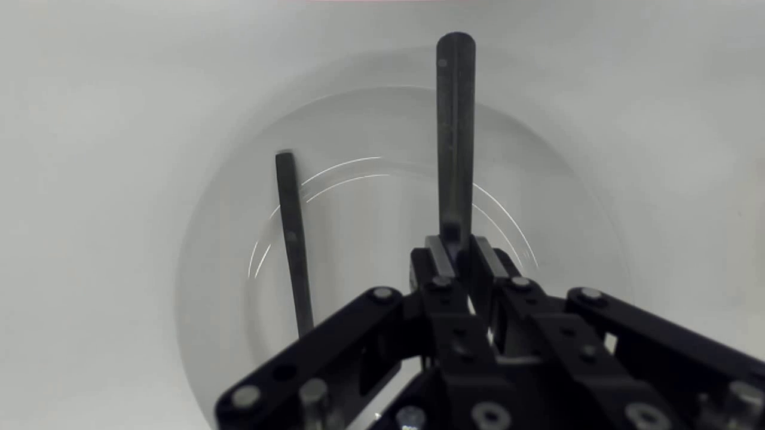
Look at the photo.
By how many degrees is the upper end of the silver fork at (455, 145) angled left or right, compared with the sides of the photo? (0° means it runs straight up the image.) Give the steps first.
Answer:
Ends: upper (456, 31); lower (454, 249)
Result: 0 deg.
